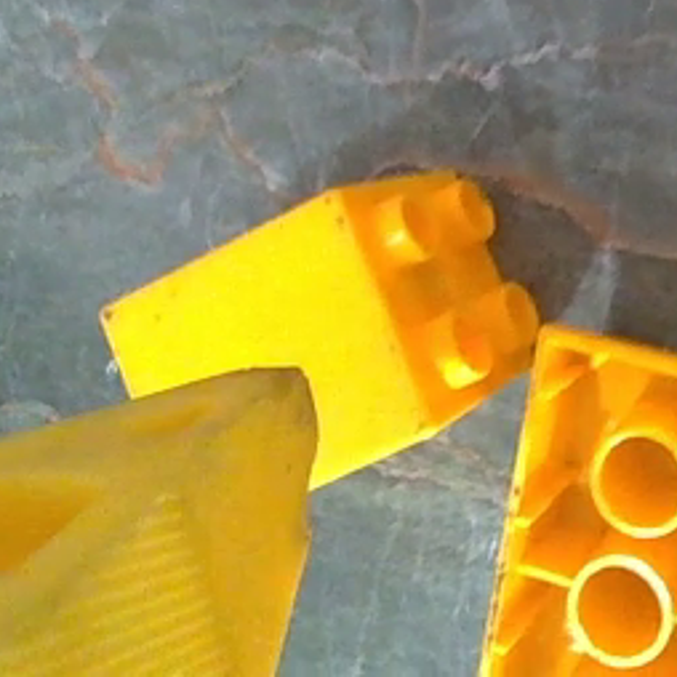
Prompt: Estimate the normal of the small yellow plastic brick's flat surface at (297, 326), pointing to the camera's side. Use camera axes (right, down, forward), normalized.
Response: x=-0.52, y=0.22, z=-0.82

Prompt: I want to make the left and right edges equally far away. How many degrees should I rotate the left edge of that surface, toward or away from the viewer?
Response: turn it toward the viewer by 34°

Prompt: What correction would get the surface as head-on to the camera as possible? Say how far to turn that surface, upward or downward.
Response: turn it upward by 14°

